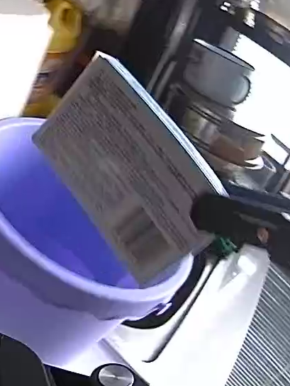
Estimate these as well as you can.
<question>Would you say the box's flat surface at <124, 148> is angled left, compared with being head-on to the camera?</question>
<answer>yes</answer>
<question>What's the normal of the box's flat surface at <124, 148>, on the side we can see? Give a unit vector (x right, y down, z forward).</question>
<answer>x=-0.24, y=0.25, z=-0.94</answer>
